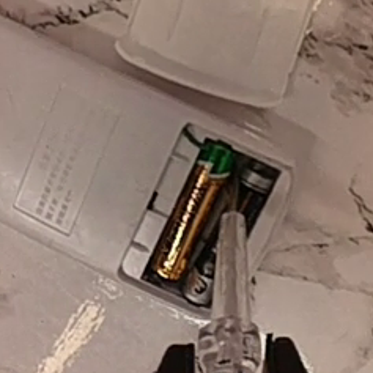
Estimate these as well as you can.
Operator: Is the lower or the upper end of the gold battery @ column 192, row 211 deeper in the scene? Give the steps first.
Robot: Ends: upper column 223, row 143; lower column 162, row 279
Axis, lower to upper (right, down, forward): (0.39, -0.88, -0.26)
Result: Lower
